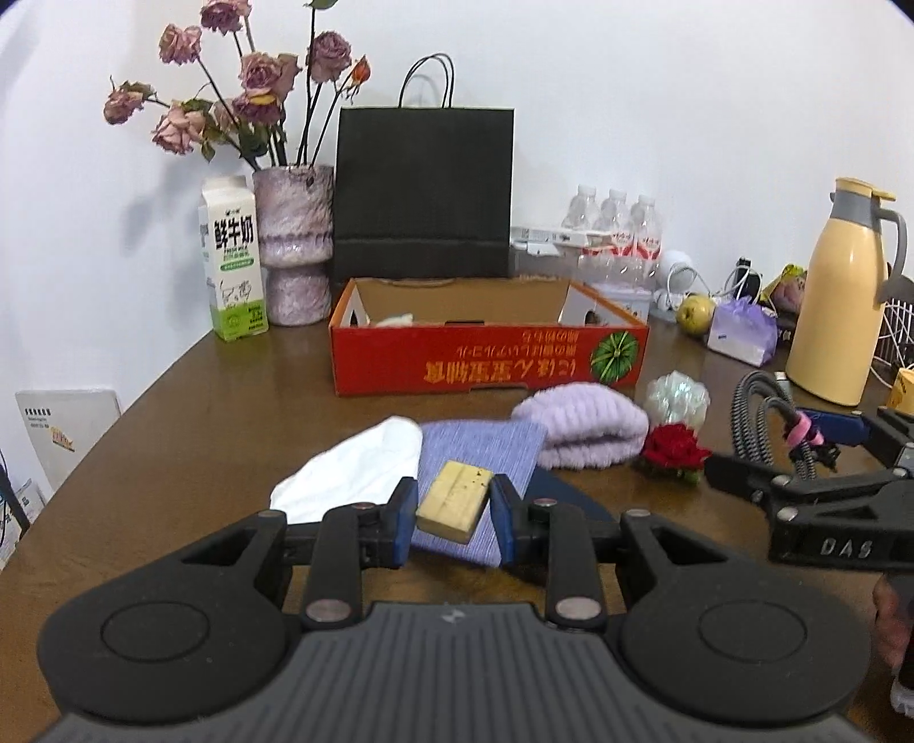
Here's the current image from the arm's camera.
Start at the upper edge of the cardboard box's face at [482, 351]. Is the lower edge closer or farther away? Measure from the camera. farther away
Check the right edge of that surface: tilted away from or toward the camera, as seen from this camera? away
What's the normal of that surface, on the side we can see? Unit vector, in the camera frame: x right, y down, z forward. x=0.14, y=0.45, z=-0.88
